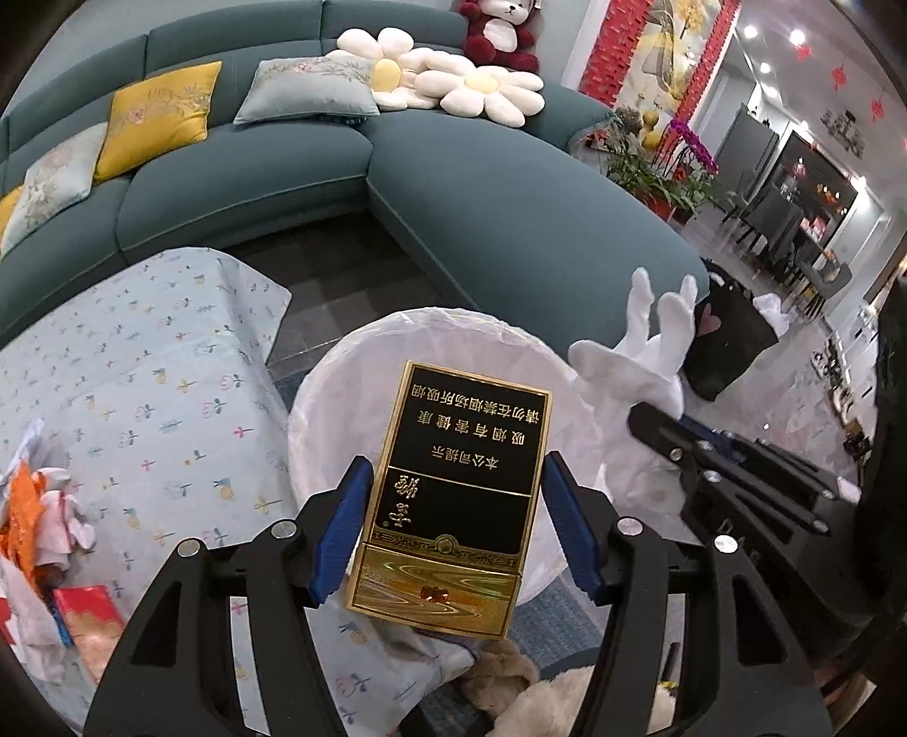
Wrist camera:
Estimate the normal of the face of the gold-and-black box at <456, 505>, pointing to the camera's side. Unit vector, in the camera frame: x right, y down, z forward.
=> x=0.06, y=-0.38, z=-0.92
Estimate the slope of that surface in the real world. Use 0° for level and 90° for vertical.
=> 17 degrees
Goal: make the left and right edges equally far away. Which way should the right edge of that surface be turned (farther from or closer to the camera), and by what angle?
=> turn it 4 degrees closer to the camera
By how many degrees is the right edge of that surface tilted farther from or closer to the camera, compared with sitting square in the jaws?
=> 3 degrees farther
